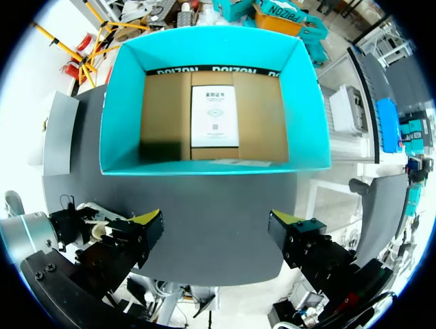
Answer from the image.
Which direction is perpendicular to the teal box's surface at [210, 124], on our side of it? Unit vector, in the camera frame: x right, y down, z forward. x=0.02, y=0.04, z=-1.00
